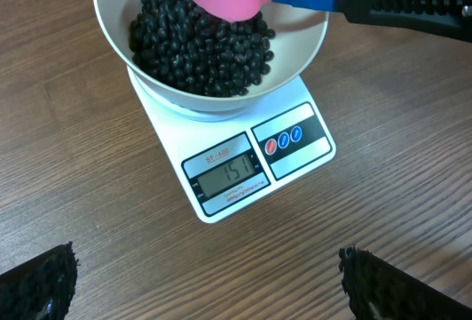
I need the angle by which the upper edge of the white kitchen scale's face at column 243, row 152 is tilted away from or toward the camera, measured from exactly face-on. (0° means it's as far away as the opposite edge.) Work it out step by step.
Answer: Normal (right, down, forward): [0.22, -0.10, -0.97]
Result: 7 degrees away
